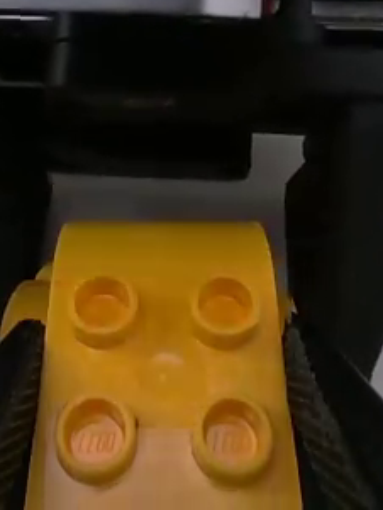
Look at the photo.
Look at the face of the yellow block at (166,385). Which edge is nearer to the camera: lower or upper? Lower
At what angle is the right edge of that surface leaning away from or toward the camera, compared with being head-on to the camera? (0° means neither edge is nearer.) Away by 3 degrees
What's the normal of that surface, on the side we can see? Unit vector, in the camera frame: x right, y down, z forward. [0.07, -0.52, -0.85]
